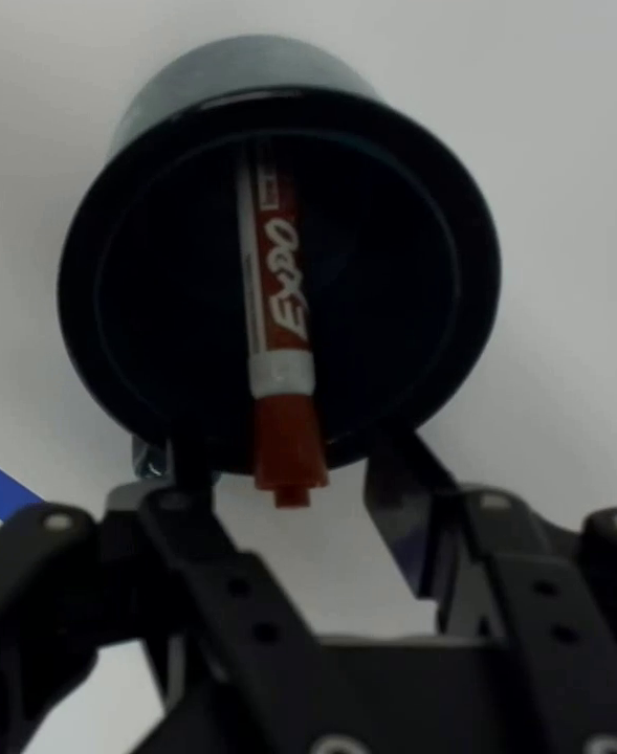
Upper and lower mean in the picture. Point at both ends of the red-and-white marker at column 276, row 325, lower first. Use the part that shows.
column 293, row 506 and column 259, row 138
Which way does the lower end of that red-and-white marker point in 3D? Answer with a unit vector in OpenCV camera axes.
(0.09, 0.97, -0.24)
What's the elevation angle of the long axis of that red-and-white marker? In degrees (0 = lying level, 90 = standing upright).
49°
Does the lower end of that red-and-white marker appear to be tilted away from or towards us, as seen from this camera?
Towards
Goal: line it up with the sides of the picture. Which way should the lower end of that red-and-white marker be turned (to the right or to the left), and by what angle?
Turn it 5° left
